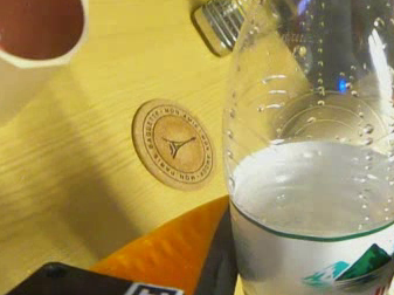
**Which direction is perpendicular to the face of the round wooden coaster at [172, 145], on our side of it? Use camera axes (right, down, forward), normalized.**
(0.57, -0.36, -0.74)

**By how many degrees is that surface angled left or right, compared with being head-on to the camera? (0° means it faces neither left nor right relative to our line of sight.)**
35 degrees right

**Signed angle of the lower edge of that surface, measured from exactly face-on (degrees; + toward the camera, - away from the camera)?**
25

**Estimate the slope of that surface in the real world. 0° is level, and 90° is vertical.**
3 degrees

